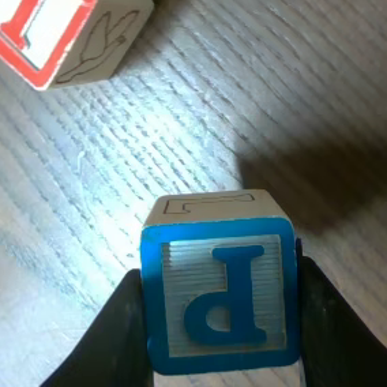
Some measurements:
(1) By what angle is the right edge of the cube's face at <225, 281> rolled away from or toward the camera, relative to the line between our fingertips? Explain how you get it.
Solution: Normal (right, down, forward): x=-0.04, y=0.13, z=-0.99
Line between the fingertips: x=1.00, y=0.01, z=-0.04
Result: 0 degrees
